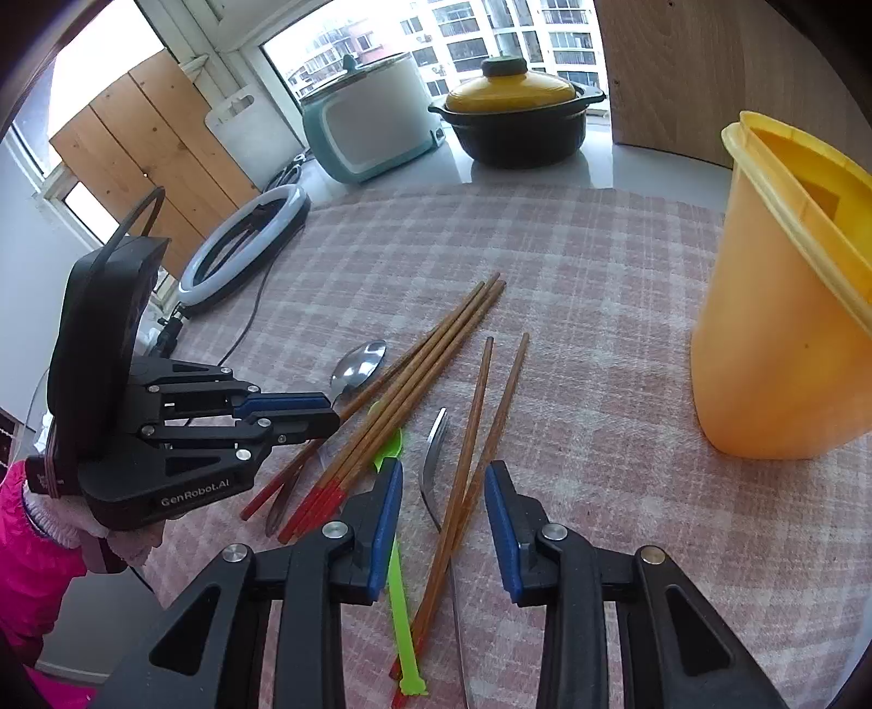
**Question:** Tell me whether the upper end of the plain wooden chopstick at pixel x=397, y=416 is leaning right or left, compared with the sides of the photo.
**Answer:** Right.

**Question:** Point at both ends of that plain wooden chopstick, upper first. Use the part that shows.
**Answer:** x=505, y=282 and x=291, y=550

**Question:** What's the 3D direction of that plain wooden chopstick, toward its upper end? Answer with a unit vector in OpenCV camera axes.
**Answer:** x=0.60, y=-0.73, z=0.32

